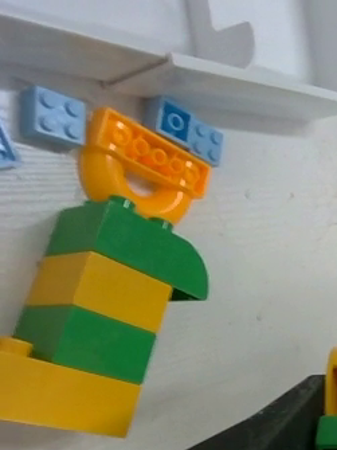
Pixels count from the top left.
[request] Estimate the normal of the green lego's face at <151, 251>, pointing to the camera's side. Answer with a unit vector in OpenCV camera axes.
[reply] (0.57, -0.11, -0.81)
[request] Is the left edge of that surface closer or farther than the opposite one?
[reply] closer
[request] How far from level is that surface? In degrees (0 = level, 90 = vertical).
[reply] 1 degree
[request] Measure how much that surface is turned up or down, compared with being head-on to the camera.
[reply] up by 6 degrees
